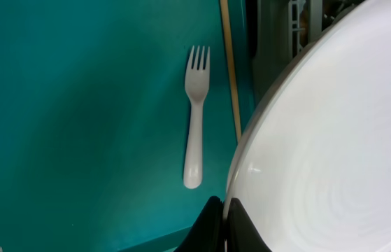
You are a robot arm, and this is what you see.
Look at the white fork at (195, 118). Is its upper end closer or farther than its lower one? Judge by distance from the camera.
Closer.

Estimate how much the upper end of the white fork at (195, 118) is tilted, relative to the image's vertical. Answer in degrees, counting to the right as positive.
2

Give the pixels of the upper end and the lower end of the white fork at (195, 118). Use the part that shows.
(198, 46) and (193, 188)

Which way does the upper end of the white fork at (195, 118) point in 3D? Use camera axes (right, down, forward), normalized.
[0.03, -0.96, -0.28]

